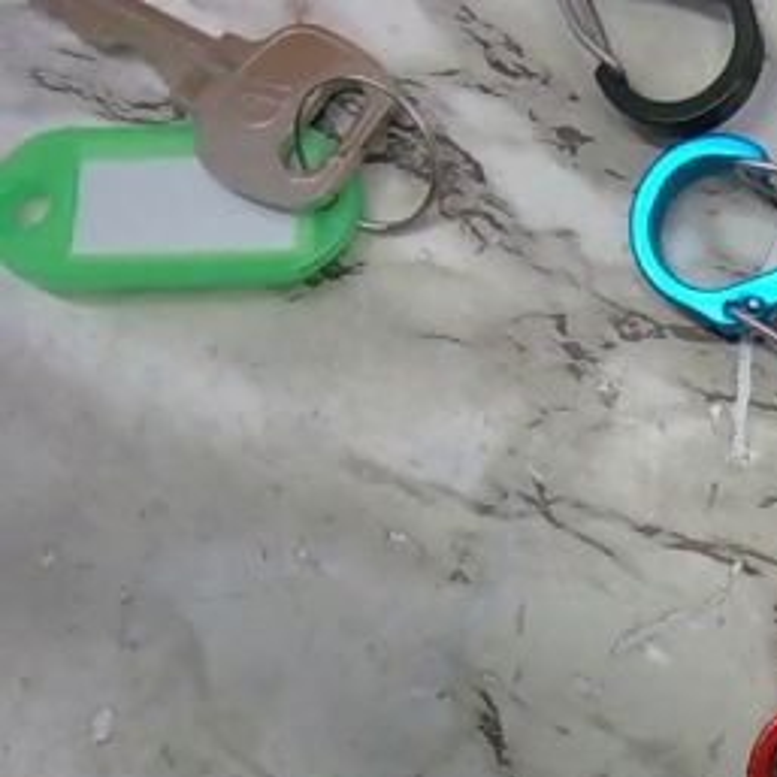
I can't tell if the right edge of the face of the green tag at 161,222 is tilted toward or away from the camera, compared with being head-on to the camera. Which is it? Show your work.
Normal (right, down, forward): (-0.46, -0.33, -0.83)
Result: toward
